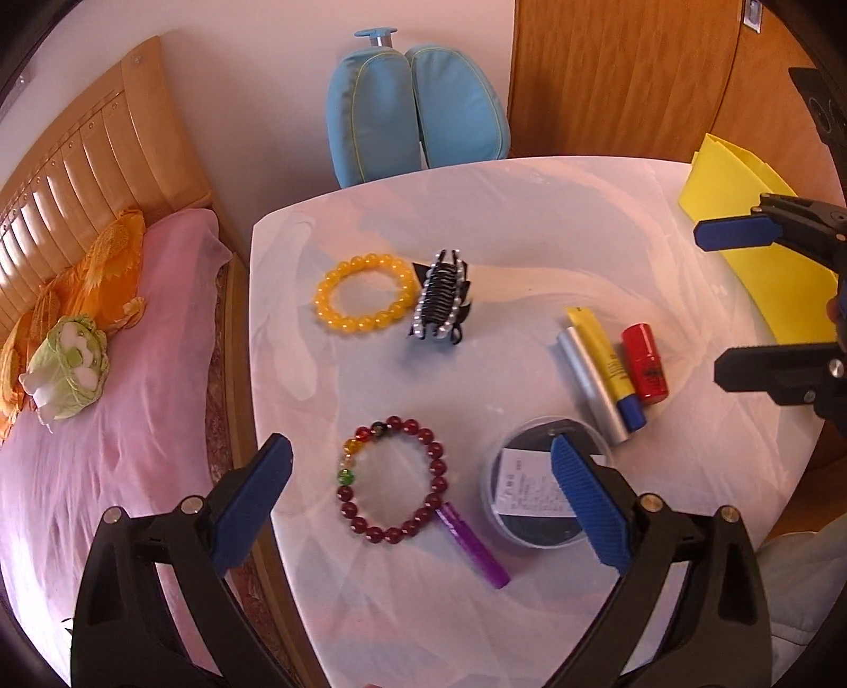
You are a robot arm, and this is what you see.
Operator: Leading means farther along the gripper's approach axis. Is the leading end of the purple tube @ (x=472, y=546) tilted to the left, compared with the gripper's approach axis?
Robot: yes
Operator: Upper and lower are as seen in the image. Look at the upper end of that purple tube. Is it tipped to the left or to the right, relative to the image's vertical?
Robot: left
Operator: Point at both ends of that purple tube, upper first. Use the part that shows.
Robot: (x=441, y=504) and (x=505, y=586)
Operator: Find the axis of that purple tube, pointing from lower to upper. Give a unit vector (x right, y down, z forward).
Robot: x=-0.57, y=-0.71, z=0.43
